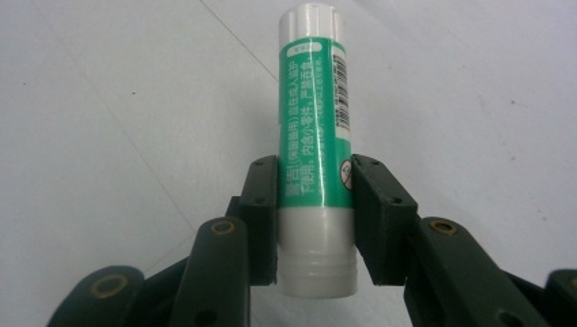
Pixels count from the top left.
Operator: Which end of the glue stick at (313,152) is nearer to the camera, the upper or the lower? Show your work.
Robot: Ends: upper (307,3); lower (319,297)
Axis, lower to upper (right, down, forward): x=-0.02, y=-0.98, z=0.19
Result: the lower end
